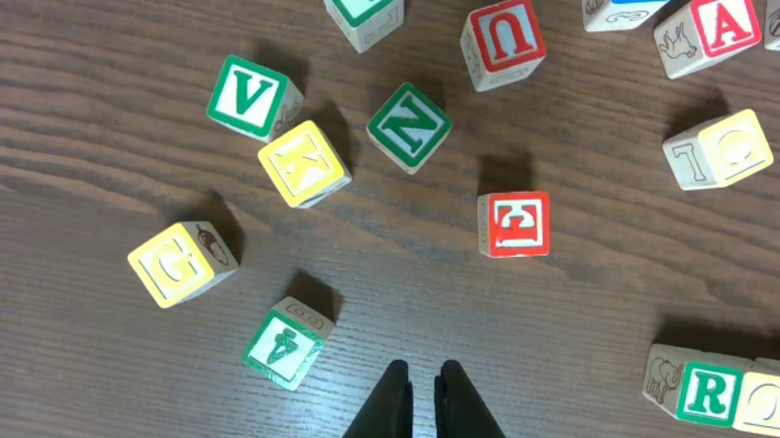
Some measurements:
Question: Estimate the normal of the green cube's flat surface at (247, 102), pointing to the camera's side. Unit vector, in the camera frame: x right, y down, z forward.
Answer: x=-0.03, y=-0.01, z=-1.00

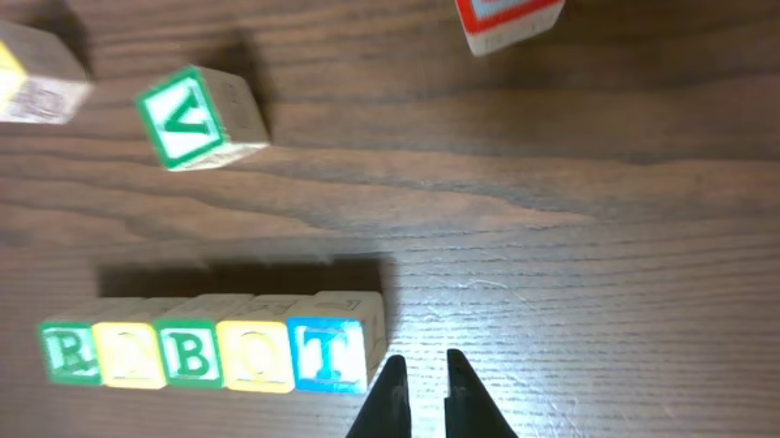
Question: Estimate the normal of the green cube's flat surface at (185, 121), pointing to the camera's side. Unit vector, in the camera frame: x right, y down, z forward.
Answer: x=-0.23, y=0.16, z=-0.96

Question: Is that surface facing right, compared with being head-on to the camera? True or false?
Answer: False

